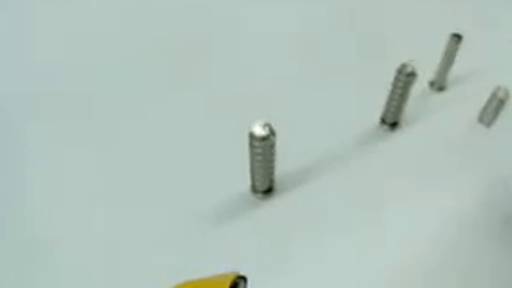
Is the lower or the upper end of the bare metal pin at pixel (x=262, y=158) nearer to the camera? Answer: The upper end
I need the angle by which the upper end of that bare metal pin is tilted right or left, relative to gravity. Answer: Right by 1 degree
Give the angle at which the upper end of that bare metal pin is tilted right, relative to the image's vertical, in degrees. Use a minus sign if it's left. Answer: 1
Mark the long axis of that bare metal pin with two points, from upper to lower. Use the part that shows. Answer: (x=263, y=122) and (x=262, y=194)
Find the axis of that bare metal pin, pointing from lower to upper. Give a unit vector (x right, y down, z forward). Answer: x=0.00, y=-0.67, z=-0.74
